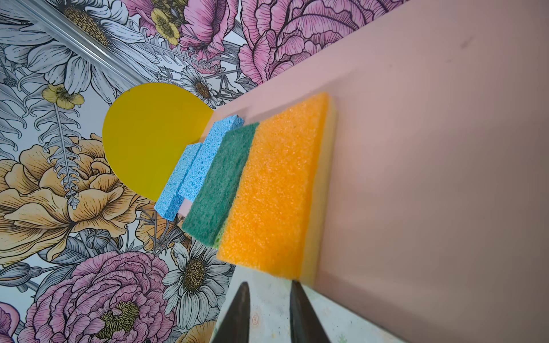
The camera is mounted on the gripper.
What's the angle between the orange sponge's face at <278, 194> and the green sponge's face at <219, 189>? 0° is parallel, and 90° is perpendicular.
1 degree
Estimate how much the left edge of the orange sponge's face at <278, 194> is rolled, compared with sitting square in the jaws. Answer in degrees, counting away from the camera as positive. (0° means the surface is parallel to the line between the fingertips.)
42
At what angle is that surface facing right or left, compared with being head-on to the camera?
43 degrees left
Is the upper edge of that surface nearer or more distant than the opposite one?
More distant
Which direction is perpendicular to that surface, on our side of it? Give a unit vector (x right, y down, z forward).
[-0.64, -0.44, -0.62]
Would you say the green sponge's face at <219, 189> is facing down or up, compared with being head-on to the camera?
Up
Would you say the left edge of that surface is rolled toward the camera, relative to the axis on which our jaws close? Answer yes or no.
No
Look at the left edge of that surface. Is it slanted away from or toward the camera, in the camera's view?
Away
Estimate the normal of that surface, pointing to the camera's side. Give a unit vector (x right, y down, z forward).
[-0.64, -0.45, -0.62]
